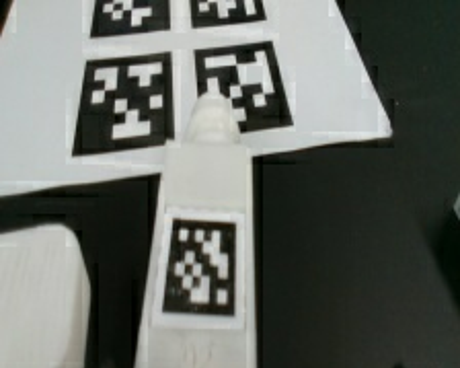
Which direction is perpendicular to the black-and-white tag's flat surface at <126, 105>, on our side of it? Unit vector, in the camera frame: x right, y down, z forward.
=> (0.01, -0.73, -0.68)
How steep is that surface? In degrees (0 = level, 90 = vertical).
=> 0 deg.
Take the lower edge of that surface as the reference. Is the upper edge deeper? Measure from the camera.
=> Yep.
